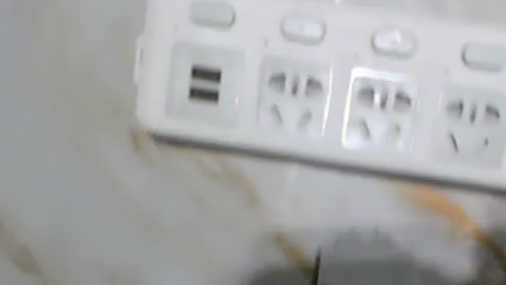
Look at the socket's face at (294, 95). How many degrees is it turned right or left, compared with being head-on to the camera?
0°
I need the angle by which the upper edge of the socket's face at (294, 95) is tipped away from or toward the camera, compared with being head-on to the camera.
6° away from the camera
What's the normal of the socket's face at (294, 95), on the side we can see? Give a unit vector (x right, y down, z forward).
(-0.07, -0.04, -1.00)
